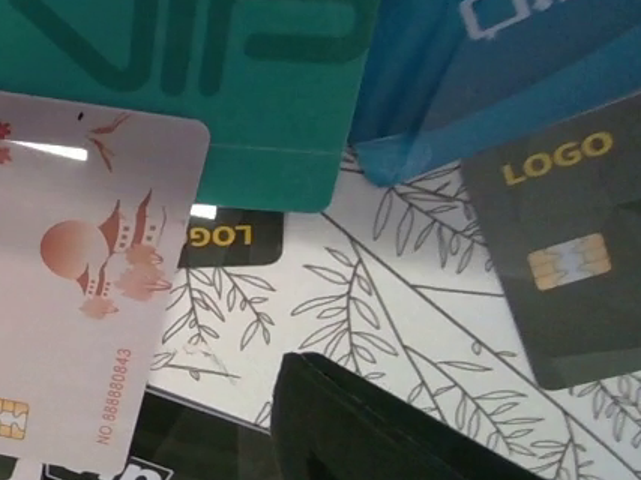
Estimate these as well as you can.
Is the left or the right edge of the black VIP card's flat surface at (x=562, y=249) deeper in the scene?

the right edge

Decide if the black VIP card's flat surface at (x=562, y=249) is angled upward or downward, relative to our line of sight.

downward

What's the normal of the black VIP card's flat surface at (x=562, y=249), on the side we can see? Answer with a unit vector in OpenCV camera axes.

(0.24, 0.50, -0.83)

